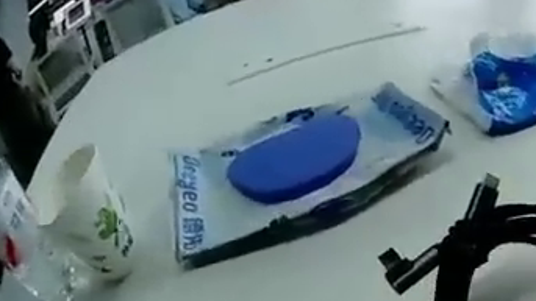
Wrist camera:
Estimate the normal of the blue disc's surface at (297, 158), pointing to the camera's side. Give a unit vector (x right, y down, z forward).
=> [-0.31, -0.77, -0.55]
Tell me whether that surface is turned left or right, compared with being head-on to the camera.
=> left
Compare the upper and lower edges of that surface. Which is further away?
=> upper
